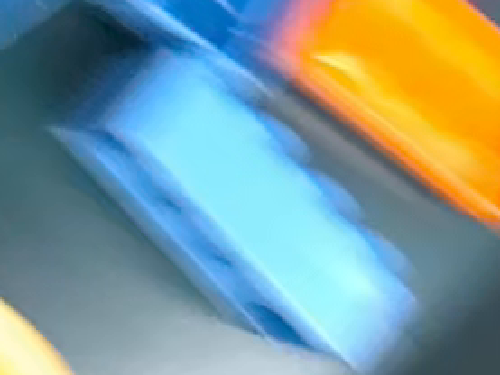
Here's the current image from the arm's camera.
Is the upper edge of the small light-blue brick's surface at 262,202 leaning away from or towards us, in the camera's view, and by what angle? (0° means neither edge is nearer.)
2 degrees towards
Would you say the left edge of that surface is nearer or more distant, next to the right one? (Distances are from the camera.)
nearer
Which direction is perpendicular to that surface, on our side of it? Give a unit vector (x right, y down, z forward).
[0.54, 0.01, -0.84]
